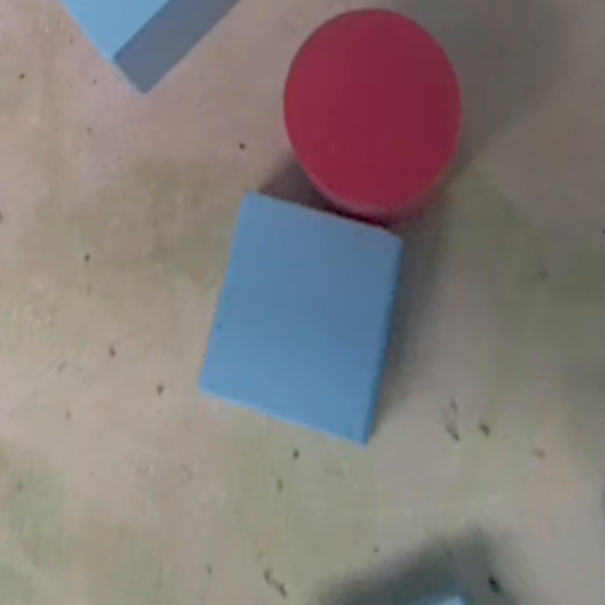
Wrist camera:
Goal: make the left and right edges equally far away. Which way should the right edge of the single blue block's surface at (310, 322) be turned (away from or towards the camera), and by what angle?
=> Turn it away from the camera by 5°
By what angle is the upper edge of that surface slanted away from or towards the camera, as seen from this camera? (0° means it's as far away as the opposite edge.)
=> Away by 2°
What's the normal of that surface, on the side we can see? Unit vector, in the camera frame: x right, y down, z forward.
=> [-0.09, -0.05, -0.99]
